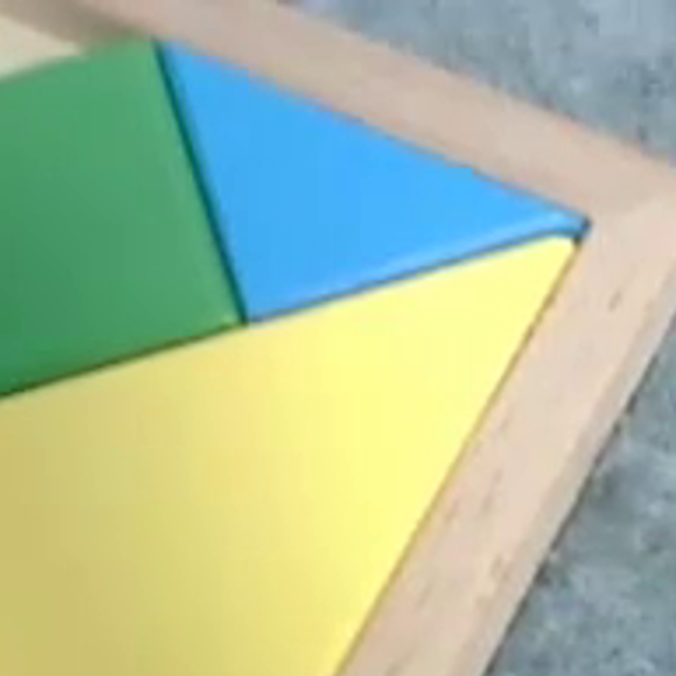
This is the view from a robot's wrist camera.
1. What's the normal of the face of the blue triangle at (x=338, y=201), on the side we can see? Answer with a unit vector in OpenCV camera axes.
x=-0.19, y=-0.54, z=-0.82
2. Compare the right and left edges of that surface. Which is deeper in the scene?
The left edge
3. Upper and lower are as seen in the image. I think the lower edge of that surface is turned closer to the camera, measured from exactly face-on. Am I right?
Yes
